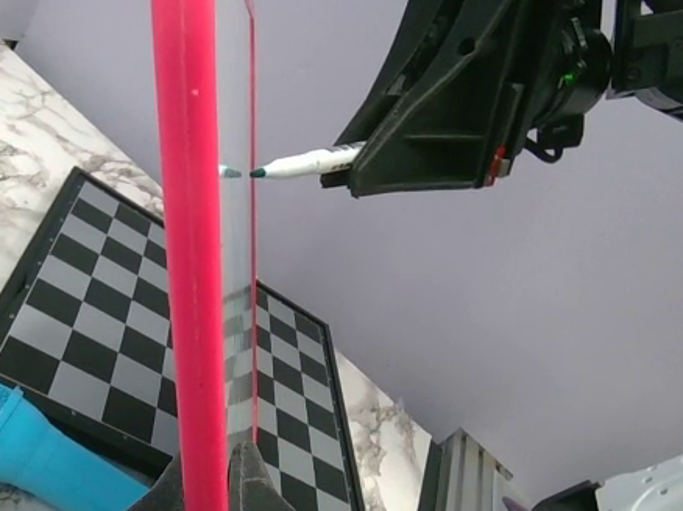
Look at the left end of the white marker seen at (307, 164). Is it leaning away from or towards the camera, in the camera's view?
Towards.

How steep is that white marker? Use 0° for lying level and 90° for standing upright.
22°.

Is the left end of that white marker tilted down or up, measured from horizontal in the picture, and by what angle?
Down by 11°.

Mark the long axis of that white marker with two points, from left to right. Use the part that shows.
(250, 175) and (365, 152)

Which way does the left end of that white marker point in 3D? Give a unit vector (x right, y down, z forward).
[-0.68, 0.21, -0.71]

